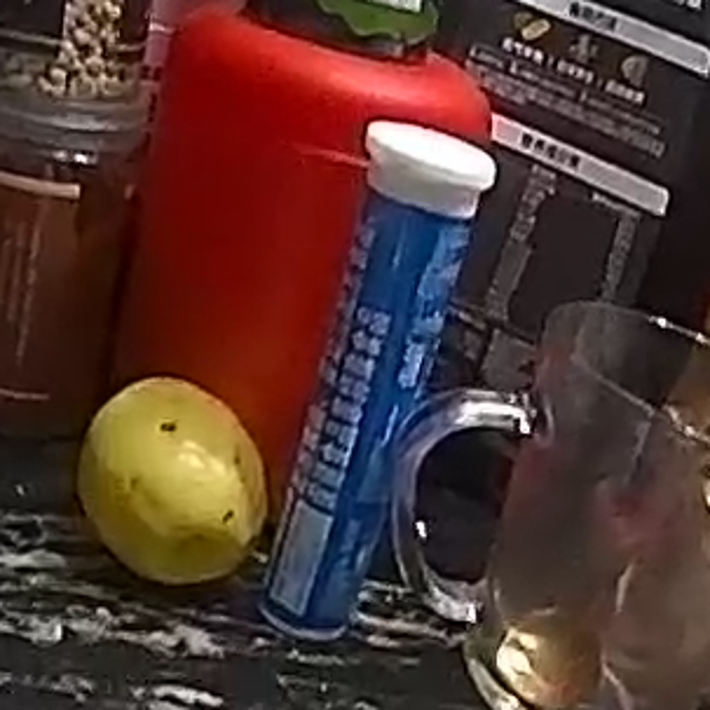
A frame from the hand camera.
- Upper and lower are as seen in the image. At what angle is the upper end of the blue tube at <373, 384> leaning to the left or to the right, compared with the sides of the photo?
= 16 degrees to the right.
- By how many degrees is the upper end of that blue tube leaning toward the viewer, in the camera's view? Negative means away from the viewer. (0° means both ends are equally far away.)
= 22
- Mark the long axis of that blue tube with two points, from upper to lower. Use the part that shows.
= <441, 131> and <294, 637>
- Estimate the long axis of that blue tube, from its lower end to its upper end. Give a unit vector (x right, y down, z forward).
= [0.28, -0.89, -0.35]
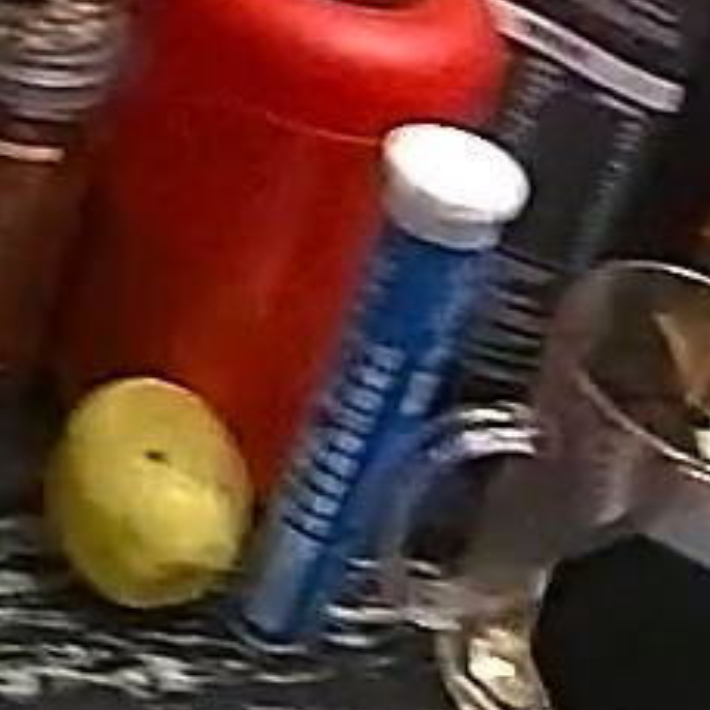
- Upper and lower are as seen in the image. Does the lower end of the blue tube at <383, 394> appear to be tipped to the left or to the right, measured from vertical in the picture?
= To the left.
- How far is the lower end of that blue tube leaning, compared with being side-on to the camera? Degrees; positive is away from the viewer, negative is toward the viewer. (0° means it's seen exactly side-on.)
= 34
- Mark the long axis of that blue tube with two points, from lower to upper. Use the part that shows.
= <274, 650> and <476, 133>
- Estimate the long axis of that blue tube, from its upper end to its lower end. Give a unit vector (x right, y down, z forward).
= [-0.30, 0.79, 0.53]
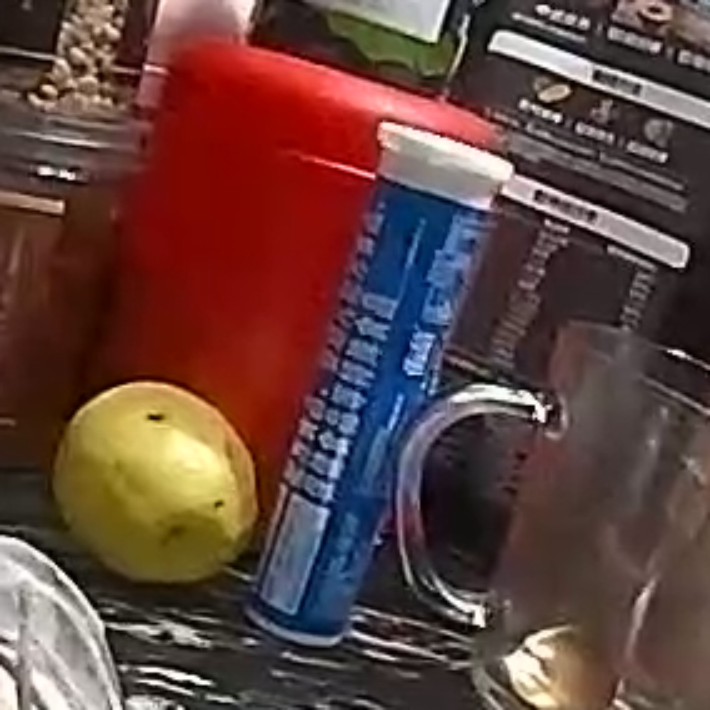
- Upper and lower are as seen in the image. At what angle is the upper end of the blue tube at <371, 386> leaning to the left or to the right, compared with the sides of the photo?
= 20 degrees to the right.
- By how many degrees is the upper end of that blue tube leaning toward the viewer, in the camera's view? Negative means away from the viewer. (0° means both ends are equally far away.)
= 12
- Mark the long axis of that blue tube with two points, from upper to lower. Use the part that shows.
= <457, 139> and <281, 636>
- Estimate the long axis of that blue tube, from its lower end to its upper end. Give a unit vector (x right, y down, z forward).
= [0.33, -0.93, -0.18]
